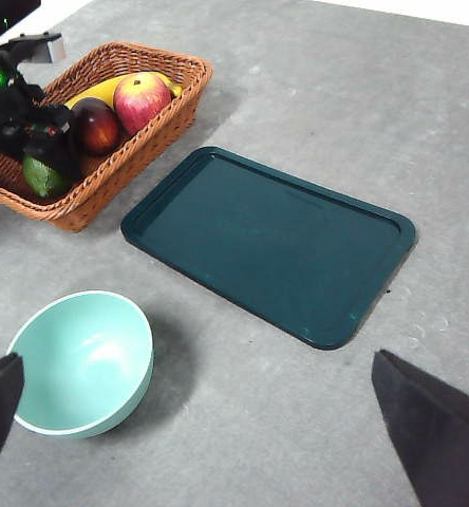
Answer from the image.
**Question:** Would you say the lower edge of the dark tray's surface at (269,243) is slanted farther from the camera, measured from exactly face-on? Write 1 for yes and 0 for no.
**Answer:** 0

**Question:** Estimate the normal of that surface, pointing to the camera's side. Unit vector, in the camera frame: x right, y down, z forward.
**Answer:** (-0.11, -0.62, -0.78)

